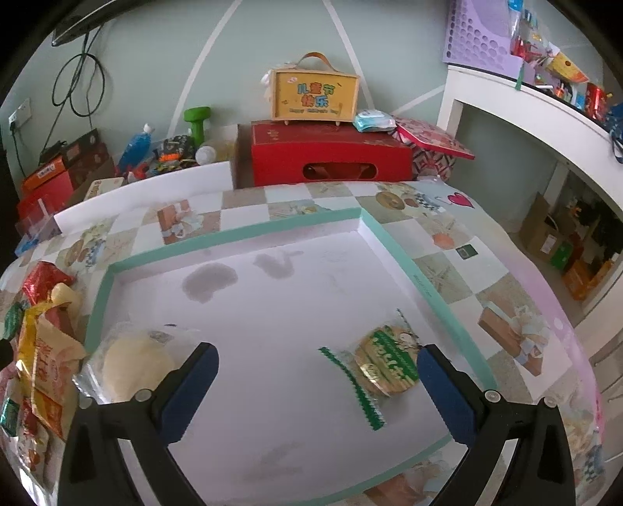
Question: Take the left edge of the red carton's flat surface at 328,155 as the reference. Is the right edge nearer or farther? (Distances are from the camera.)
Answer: farther

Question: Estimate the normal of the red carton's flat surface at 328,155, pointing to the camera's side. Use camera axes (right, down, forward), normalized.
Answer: [0.25, 0.34, -0.91]

